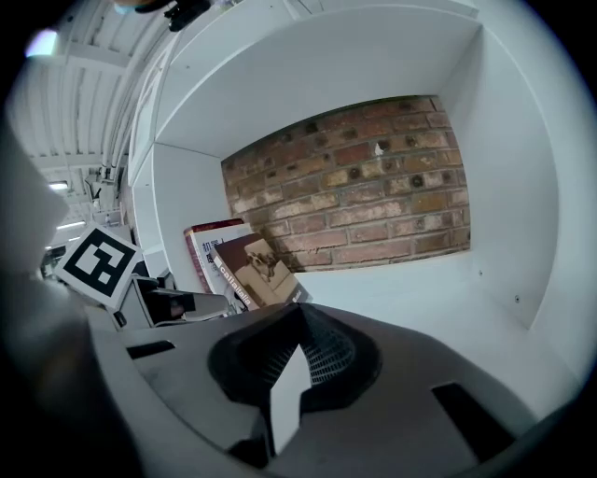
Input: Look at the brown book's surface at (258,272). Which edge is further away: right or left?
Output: Right.
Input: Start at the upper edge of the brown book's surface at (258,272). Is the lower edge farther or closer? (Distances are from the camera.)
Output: Closer.
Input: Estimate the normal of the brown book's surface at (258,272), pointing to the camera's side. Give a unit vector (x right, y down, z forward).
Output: [0.68, -0.59, -0.45]
